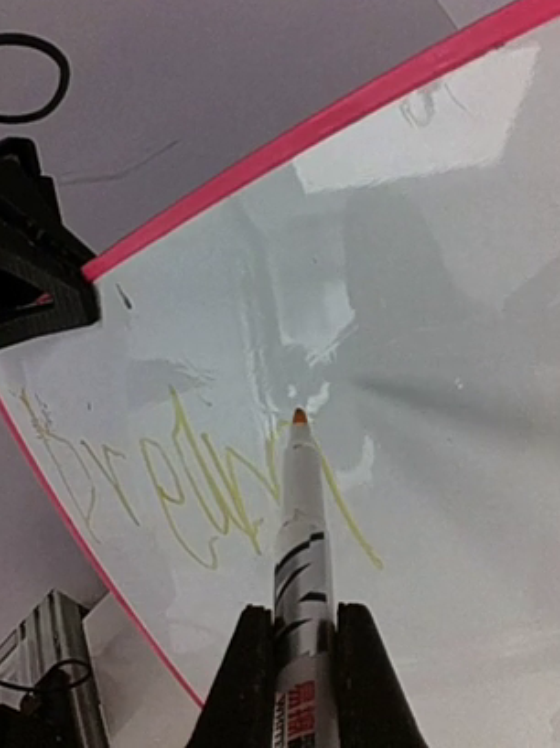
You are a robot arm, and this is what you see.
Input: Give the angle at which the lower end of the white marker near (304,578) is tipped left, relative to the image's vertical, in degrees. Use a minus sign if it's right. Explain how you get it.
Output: Ends: lower (305,747); upper (303,408)
Result: 0
